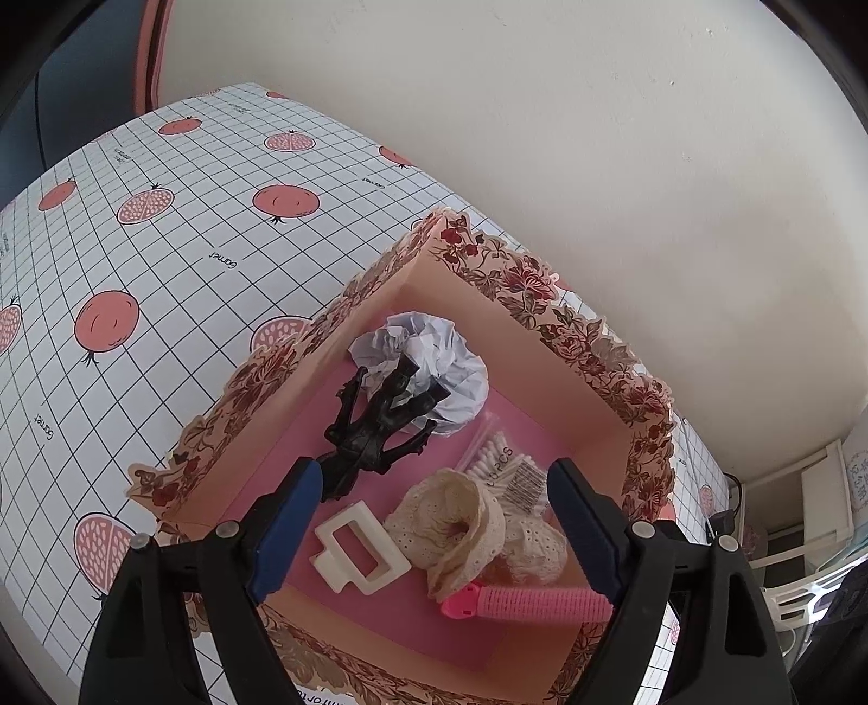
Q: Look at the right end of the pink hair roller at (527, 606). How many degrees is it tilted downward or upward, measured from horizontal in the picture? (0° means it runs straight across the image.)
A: 3° down
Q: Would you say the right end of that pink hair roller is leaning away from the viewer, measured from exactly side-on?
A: no
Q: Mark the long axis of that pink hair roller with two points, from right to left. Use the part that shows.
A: (613, 605) and (442, 597)
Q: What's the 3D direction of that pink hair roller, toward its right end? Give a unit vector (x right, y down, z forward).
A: [0.86, -0.21, -0.47]
